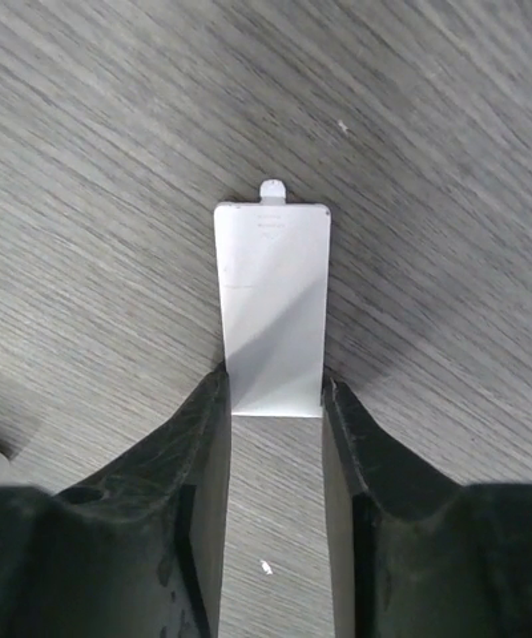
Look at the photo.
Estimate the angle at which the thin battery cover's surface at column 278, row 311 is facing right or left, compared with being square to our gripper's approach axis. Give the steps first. Normal (right, down, forward): (-0.06, 0.59, -0.81)
Fingers: (0.03, -0.77, 0.64)
Result: Left by 1°
